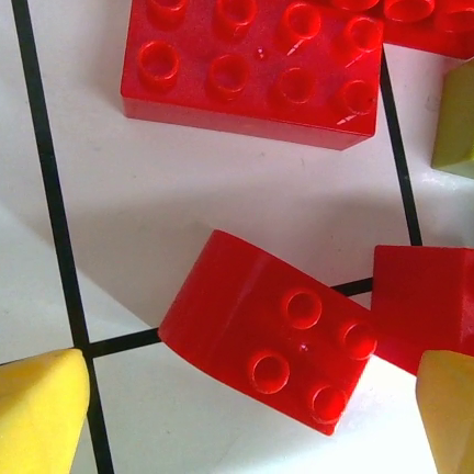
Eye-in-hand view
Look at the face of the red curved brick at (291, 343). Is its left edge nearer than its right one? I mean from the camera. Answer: Yes
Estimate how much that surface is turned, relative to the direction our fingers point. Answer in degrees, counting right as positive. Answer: 11
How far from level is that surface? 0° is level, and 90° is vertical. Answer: 3°
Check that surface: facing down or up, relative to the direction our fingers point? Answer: Up
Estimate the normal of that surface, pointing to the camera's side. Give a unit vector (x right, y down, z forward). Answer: (0.14, 0.03, -0.99)
